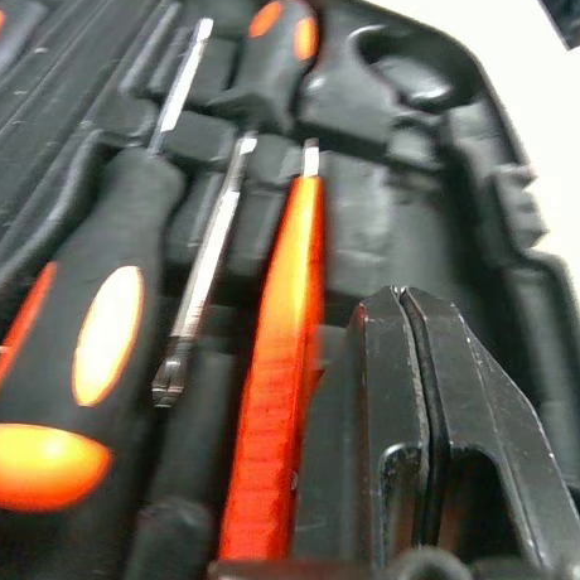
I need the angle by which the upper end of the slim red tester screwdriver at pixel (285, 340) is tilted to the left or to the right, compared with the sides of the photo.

To the right by 9°

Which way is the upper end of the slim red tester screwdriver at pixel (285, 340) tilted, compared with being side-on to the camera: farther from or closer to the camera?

Farther from the camera

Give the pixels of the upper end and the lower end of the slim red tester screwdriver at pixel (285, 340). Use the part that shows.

(317, 142) and (252, 562)

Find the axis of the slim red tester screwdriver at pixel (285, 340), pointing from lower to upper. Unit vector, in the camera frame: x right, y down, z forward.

[0.12, -0.76, 0.63]

